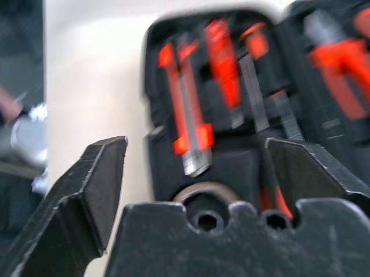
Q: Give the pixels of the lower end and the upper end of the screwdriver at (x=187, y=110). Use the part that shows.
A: (x=201, y=175) and (x=172, y=42)
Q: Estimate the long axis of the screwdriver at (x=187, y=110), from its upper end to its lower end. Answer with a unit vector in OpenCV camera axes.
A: x=0.18, y=0.89, z=-0.42
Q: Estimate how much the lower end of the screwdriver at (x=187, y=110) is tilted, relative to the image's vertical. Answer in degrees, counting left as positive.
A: -12
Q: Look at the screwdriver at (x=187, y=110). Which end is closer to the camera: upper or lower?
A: Lower
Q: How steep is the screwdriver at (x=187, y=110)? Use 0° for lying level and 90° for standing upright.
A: 0°
